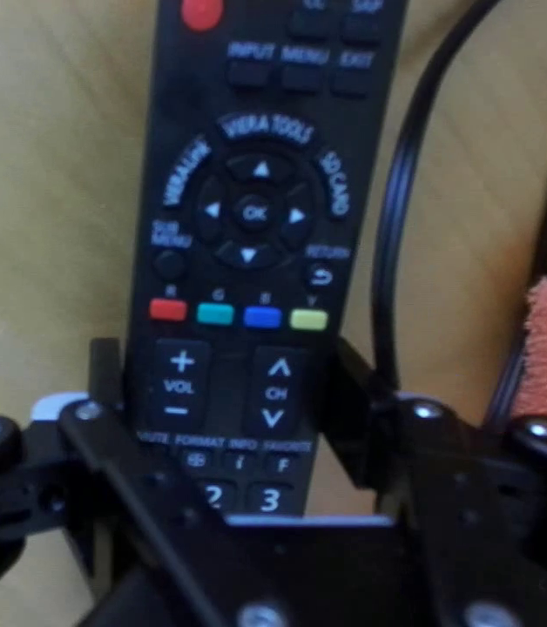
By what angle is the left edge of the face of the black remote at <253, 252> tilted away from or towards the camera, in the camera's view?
11° towards.
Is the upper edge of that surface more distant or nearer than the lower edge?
Nearer.
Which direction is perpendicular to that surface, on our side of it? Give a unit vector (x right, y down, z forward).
[0.20, 0.30, -0.93]
